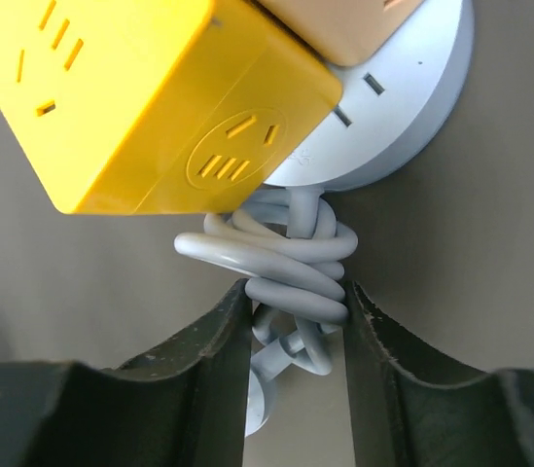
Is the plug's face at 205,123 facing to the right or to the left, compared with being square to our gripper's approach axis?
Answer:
right
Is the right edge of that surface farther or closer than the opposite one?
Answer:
farther
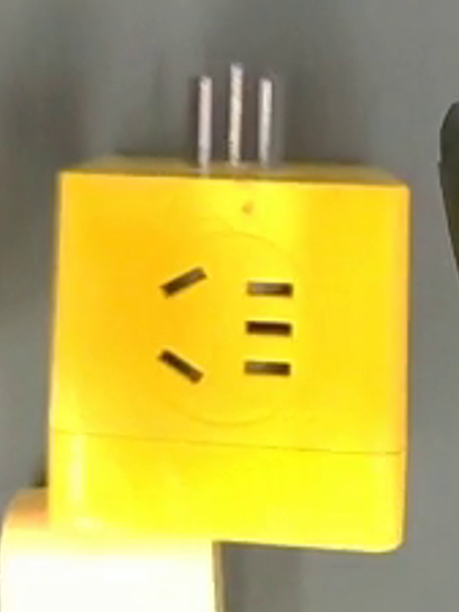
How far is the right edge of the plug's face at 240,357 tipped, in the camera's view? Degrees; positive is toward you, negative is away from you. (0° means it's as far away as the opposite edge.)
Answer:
1
